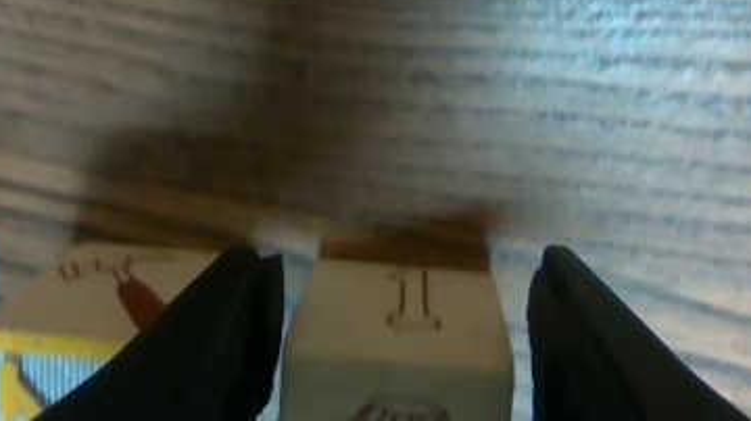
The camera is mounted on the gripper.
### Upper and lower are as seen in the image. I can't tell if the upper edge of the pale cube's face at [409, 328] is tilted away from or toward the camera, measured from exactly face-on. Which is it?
Away.

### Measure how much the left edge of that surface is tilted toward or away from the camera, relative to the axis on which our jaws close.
4 degrees toward.

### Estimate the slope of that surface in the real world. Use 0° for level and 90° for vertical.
87 degrees.

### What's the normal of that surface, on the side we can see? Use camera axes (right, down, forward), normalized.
(0.07, -0.93, -0.37)

